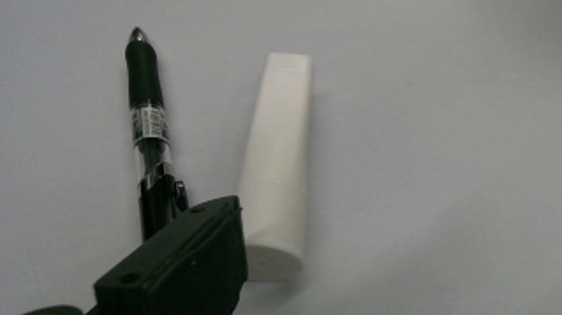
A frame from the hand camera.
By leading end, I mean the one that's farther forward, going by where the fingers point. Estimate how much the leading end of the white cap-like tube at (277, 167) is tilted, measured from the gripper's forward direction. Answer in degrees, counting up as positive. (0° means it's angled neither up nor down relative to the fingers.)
38

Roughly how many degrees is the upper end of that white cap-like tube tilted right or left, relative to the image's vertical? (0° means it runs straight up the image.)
4° right

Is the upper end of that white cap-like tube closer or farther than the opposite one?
farther

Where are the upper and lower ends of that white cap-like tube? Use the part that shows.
(285, 52) and (268, 280)

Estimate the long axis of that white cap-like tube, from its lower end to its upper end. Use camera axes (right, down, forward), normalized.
(0.06, -0.77, 0.64)

